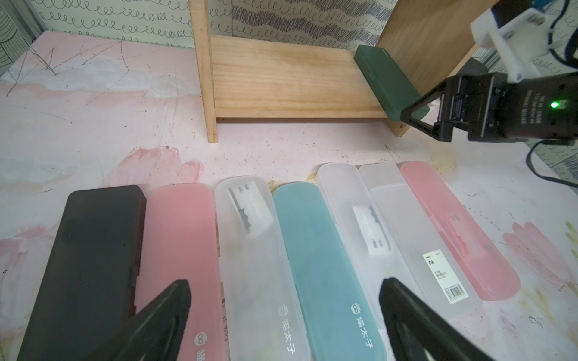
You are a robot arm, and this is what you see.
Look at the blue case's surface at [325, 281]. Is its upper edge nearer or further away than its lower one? further away
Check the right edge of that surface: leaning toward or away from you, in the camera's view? away from me
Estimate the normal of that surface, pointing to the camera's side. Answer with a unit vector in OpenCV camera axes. x=0.20, y=-0.58, z=-0.79
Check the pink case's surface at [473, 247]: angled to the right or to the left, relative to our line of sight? to the right
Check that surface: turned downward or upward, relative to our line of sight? upward
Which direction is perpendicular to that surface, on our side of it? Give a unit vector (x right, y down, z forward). x=0.18, y=-0.56, z=-0.81
